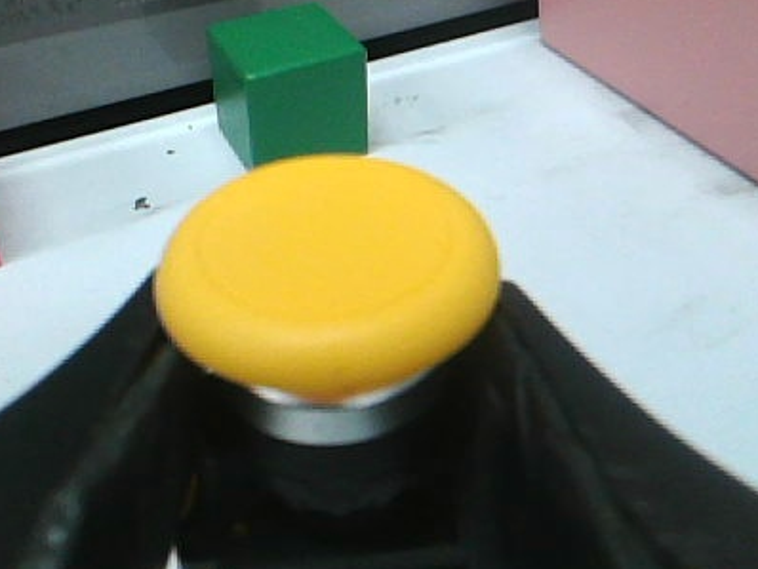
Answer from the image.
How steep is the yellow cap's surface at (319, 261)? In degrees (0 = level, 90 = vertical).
3 degrees

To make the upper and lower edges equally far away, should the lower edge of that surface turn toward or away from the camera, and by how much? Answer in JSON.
{"turn": "away", "degrees": 50}

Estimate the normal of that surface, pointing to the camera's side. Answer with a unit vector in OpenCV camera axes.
(0.03, -0.75, -0.66)

